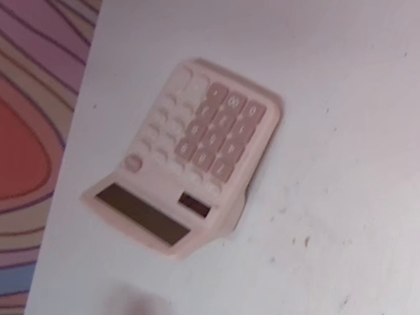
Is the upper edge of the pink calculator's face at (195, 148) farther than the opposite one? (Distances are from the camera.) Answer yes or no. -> yes
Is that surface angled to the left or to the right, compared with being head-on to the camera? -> to the left
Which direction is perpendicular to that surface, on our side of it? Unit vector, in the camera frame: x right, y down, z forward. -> (-0.68, -0.39, -0.62)
